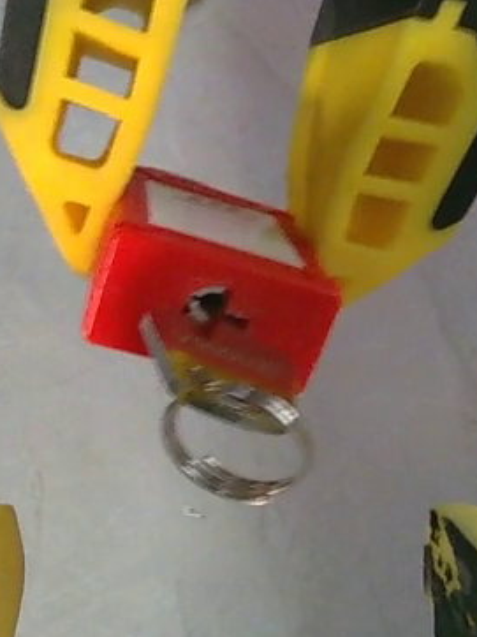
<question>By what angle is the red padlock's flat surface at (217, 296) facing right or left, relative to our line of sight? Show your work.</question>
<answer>Normal (right, down, forward): (0.14, 0.43, -0.89)
Result: right by 7 degrees</answer>
